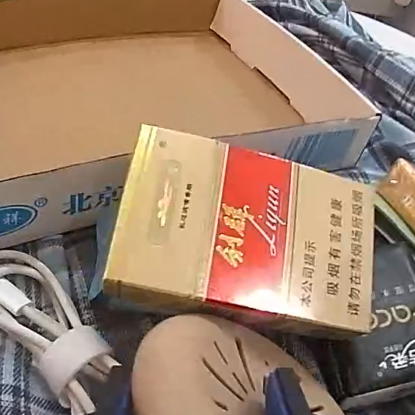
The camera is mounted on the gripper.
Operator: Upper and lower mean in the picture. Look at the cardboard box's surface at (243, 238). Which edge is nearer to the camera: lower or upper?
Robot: The lower edge
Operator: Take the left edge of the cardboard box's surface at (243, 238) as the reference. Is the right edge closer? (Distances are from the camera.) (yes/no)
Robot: No
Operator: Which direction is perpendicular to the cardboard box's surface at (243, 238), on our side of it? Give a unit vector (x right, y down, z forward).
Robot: [0.20, -0.43, -0.88]
